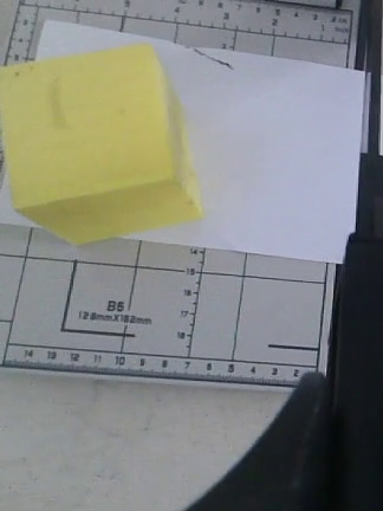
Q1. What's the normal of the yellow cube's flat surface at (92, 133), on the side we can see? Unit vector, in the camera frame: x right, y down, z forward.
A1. (-0.22, -0.22, -0.95)

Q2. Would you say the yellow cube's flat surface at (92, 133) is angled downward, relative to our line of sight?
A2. No.

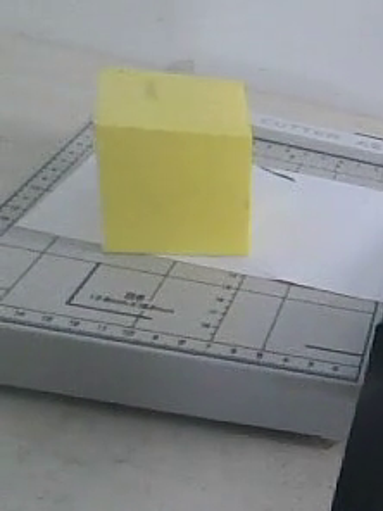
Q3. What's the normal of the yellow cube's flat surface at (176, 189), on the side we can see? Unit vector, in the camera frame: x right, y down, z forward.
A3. (0.04, 0.53, -0.85)

